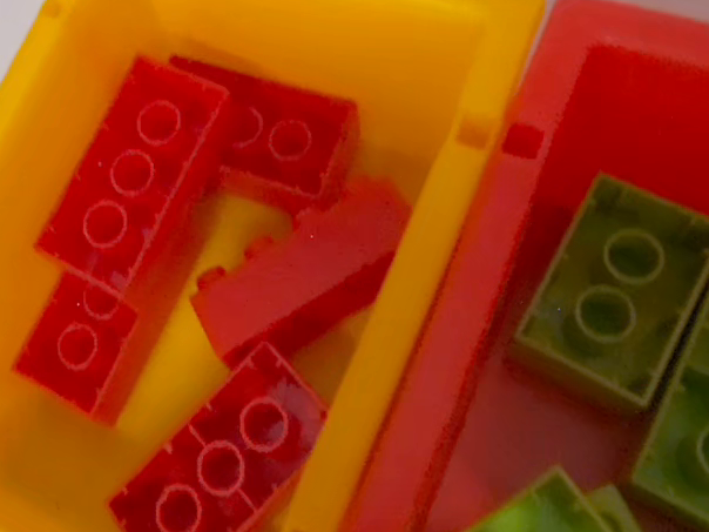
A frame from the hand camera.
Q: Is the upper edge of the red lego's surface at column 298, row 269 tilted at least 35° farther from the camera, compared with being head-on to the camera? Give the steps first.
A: Normal (right, down, forward): [-0.08, -0.30, -0.95]
Result: No
